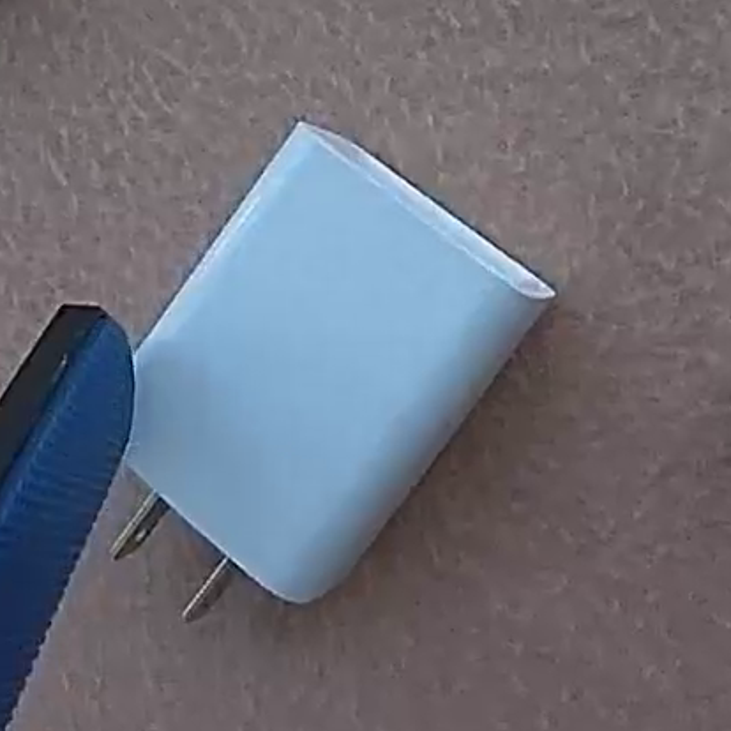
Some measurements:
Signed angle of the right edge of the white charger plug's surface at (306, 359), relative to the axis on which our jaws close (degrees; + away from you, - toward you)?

-13

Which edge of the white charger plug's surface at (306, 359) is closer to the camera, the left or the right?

The right edge.

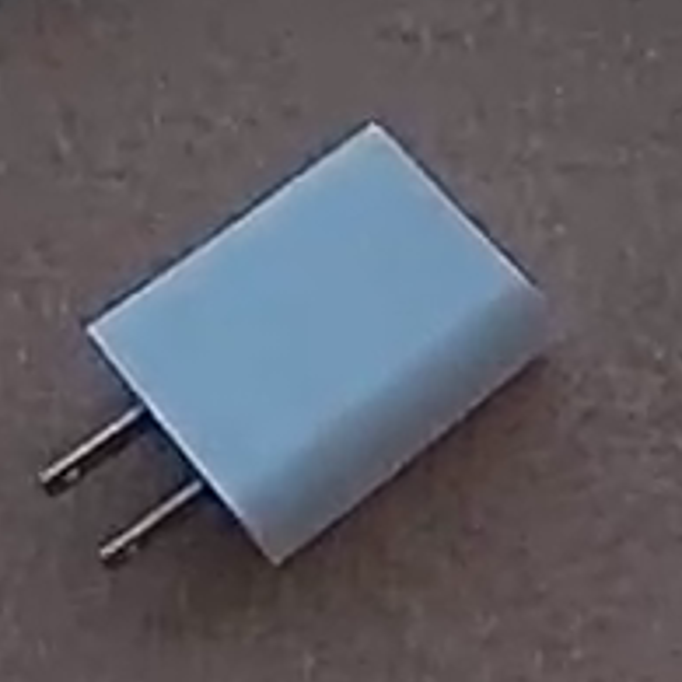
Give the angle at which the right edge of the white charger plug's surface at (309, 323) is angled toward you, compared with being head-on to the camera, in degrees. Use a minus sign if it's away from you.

7

